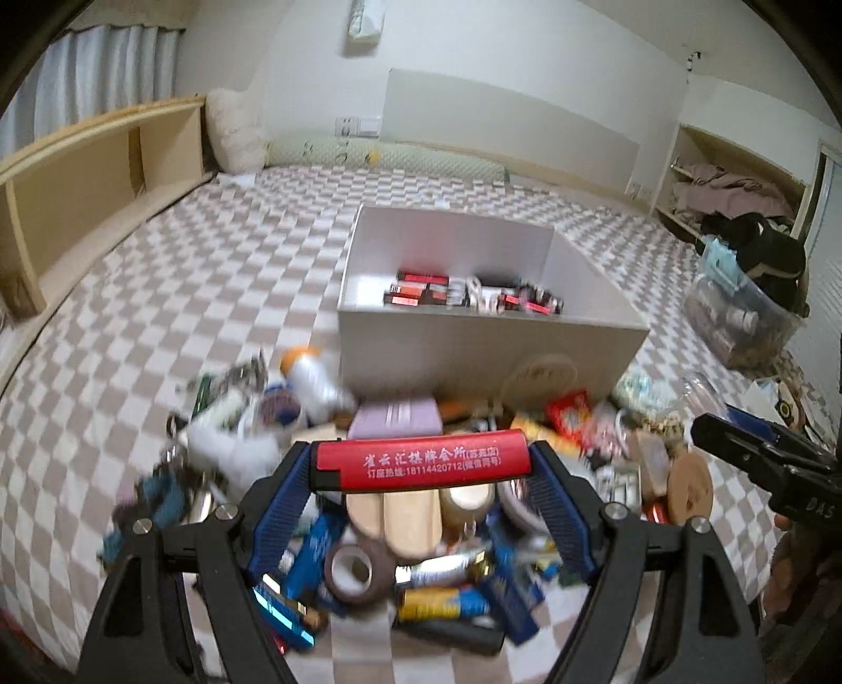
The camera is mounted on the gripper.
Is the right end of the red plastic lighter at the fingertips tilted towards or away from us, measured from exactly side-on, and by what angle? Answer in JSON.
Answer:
{"direction": "away", "degrees": 3}
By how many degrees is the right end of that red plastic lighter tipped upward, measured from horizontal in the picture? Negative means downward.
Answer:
6
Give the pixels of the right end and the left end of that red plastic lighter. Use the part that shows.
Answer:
529,449 and 308,472
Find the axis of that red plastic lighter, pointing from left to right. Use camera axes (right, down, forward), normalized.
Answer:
(0.99, -0.08, 0.09)
